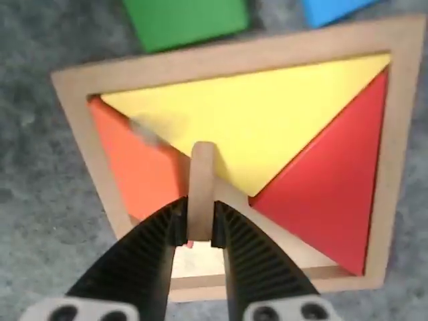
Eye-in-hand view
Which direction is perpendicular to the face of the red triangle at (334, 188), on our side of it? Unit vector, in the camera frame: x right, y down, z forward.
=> (-0.03, 0.44, -0.90)
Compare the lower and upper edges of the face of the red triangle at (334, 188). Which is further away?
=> Lower.
